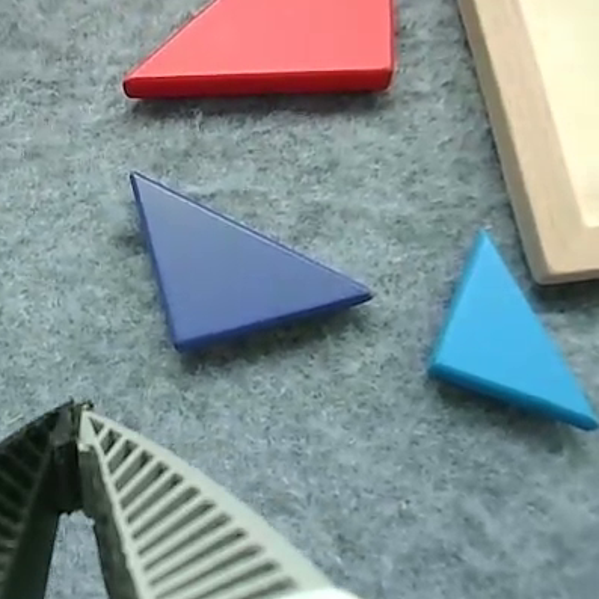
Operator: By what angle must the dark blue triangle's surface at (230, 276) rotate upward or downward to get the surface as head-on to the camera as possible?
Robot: turn it 17 degrees downward
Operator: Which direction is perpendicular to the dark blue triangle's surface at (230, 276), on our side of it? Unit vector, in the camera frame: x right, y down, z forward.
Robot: (0.08, -0.26, -0.96)
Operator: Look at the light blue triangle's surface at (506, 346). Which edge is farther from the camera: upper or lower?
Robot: the upper edge
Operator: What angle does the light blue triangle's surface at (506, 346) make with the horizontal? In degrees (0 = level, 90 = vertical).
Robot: 3 degrees
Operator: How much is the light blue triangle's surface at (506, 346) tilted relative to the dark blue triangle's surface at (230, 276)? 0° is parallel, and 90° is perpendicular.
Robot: 4 degrees
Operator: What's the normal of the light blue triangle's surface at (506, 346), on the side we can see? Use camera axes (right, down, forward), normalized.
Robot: (0.06, -0.32, -0.95)
